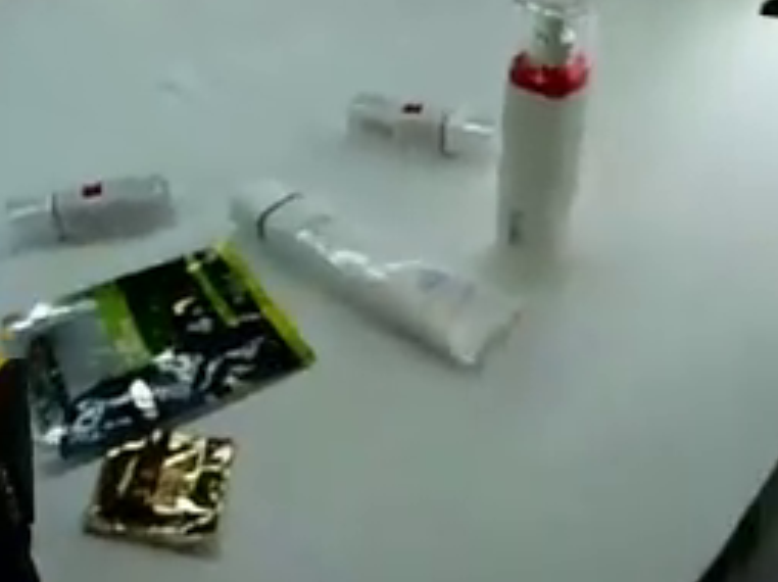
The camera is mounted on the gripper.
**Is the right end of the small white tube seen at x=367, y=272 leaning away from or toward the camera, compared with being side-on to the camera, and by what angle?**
Toward by 26 degrees

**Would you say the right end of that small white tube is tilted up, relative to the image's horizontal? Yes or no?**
No

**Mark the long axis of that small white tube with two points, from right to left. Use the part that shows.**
x=500, y=346 and x=237, y=192

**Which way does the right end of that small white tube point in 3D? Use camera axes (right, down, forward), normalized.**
(0.80, 0.47, -0.37)

